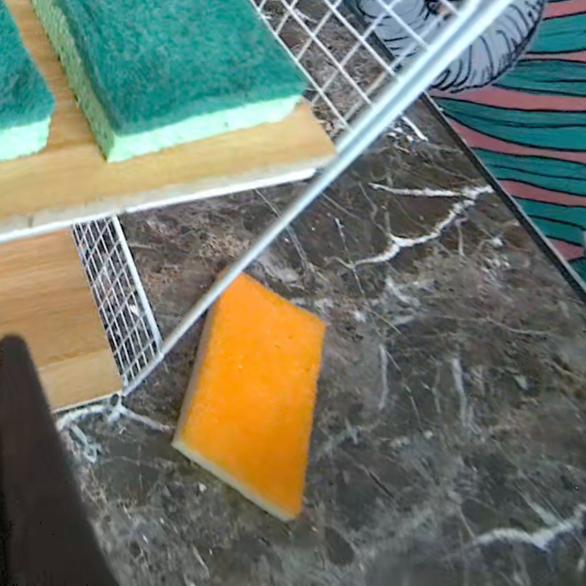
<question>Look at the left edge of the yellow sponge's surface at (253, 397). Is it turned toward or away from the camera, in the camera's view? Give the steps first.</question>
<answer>Normal (right, down, forward): (0.48, -0.39, -0.79)
Result: Toward.</answer>
